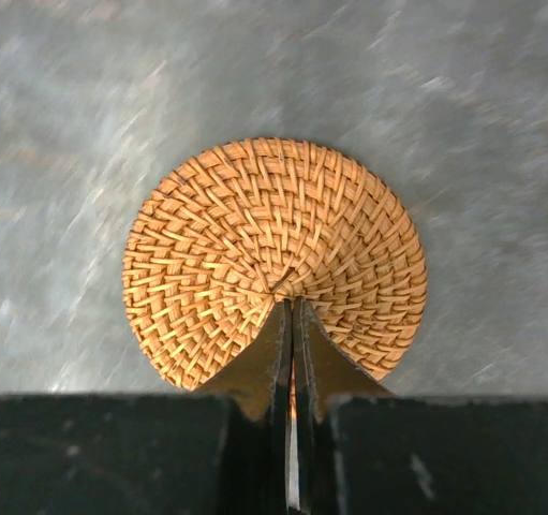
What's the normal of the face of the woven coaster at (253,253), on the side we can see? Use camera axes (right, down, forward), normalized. [-0.07, 0.19, -0.98]
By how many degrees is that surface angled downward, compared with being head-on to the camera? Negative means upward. 10
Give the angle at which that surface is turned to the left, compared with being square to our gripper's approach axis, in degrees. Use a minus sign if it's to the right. 1
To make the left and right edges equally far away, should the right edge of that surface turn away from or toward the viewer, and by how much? turn it 6° away from the viewer
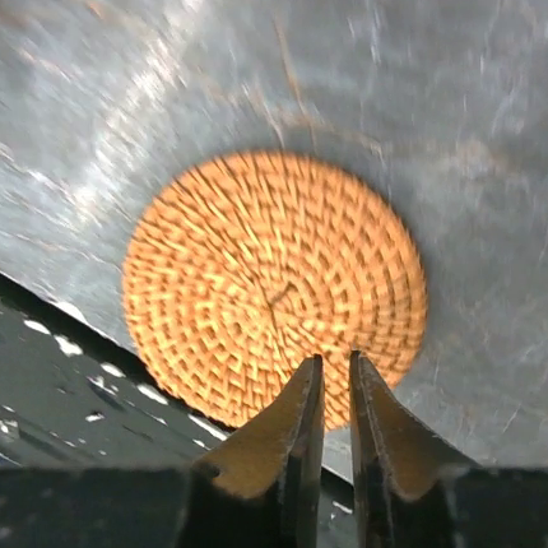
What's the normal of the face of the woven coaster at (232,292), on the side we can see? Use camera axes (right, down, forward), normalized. [-0.16, 0.30, -0.94]
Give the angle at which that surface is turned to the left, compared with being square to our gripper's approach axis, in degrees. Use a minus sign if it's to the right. 3
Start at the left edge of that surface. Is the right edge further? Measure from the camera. no
